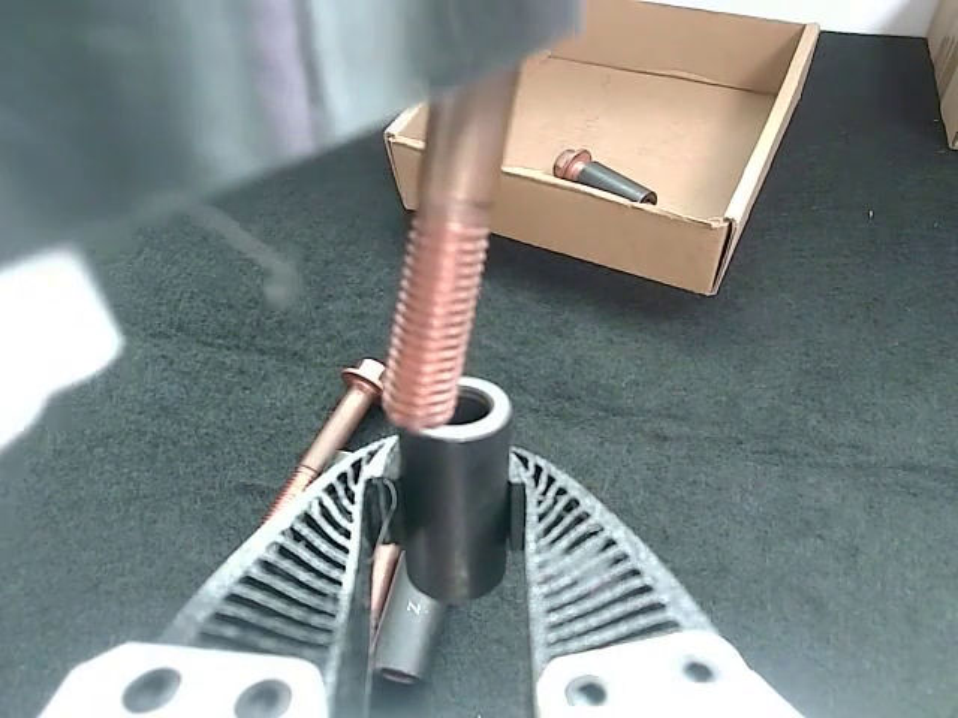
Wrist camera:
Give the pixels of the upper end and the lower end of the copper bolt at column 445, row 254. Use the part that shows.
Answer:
column 473, row 62 and column 418, row 431
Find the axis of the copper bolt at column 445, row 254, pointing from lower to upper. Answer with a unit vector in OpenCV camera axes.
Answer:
x=0.16, y=-0.93, z=-0.32
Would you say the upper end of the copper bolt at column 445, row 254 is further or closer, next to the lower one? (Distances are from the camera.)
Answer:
Closer
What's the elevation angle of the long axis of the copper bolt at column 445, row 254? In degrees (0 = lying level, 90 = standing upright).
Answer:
54°
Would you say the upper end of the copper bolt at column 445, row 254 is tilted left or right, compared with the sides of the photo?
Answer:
Right
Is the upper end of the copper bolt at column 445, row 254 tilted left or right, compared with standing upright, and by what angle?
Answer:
Right by 24°
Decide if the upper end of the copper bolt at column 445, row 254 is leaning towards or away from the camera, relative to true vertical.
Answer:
Away from the camera
